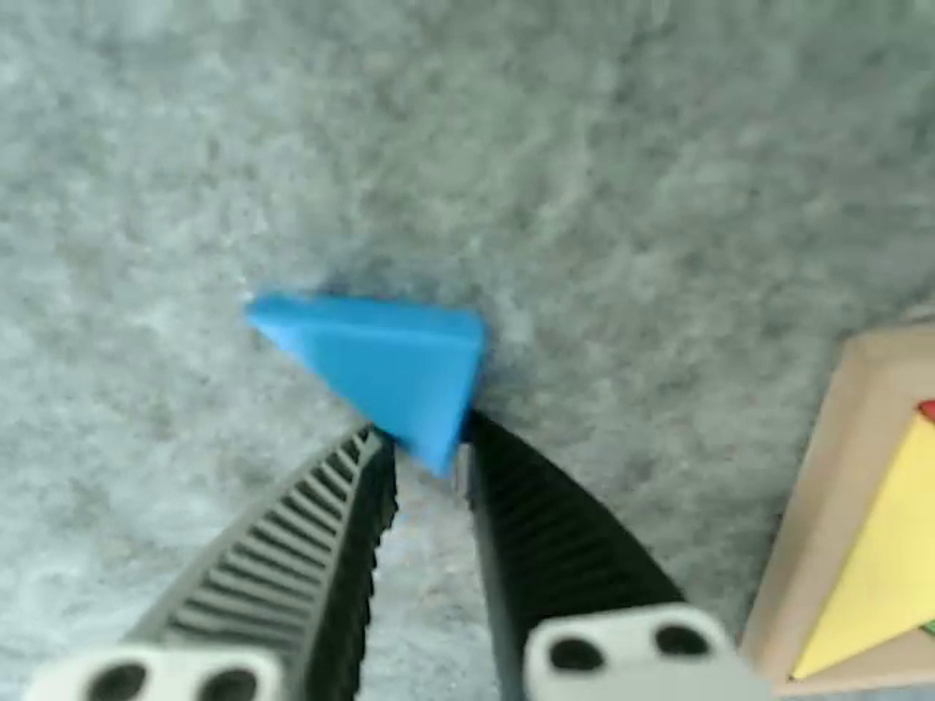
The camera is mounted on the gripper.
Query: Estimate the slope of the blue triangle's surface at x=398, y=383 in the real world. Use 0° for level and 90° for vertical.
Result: 5°
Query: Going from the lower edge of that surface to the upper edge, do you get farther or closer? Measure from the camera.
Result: Closer
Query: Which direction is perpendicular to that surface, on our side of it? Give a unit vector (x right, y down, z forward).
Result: x=-0.02, y=0.66, z=-0.75
